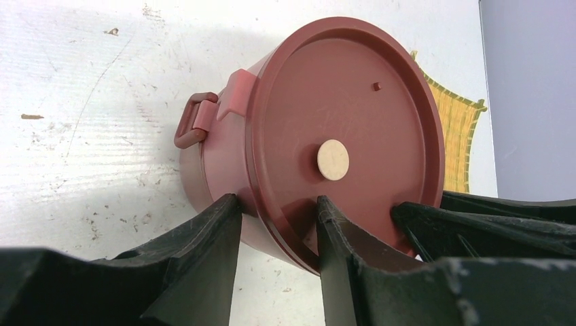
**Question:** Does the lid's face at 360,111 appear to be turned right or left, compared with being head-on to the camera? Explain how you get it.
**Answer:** Normal (right, down, forward): x=0.52, y=-0.07, z=-0.85
Result: Right

